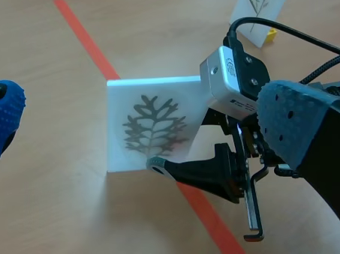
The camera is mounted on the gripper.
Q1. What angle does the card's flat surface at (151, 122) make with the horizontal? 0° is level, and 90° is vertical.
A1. 88°

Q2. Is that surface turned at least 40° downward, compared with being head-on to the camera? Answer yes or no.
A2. yes

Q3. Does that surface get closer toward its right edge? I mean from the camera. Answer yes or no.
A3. no

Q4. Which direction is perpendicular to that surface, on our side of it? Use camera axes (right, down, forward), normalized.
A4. x=0.17, y=0.82, z=-0.54

